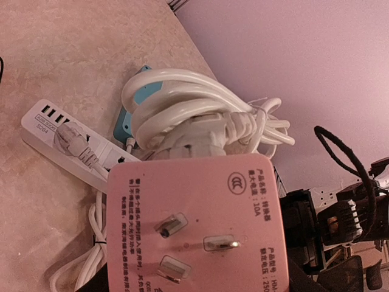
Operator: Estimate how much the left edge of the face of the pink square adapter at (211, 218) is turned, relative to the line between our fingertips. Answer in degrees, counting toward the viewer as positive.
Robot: 0
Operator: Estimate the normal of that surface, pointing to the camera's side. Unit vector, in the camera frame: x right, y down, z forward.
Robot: [-0.01, -0.39, -0.92]
